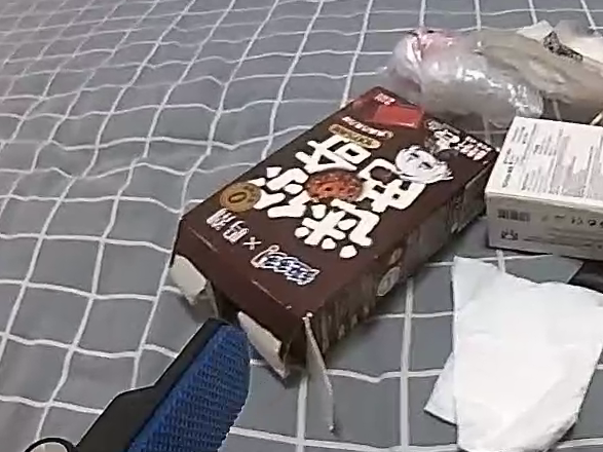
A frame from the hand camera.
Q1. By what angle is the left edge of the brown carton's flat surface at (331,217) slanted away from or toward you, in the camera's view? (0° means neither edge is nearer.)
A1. away by 3 deg

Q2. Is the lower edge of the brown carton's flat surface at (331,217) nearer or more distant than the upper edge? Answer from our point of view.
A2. nearer

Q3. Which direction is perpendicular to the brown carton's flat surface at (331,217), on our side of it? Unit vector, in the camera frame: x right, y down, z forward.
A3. (-0.07, -0.68, -0.73)

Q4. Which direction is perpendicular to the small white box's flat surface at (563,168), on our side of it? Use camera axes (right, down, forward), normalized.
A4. (-0.22, -0.72, -0.65)

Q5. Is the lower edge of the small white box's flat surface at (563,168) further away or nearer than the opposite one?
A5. nearer

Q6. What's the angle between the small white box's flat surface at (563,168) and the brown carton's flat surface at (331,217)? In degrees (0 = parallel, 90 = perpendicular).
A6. 10 deg

